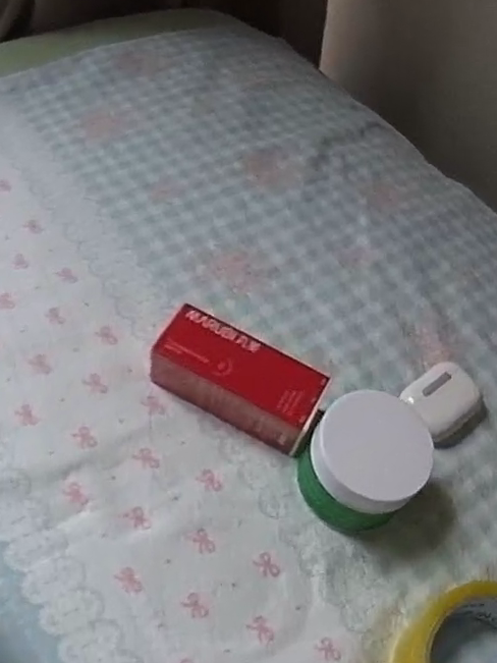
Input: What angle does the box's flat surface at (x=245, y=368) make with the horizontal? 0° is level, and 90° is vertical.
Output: 4°
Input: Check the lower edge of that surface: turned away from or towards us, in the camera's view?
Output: Towards
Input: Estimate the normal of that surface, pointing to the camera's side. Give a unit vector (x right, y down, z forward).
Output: x=0.13, y=-0.53, z=-0.84
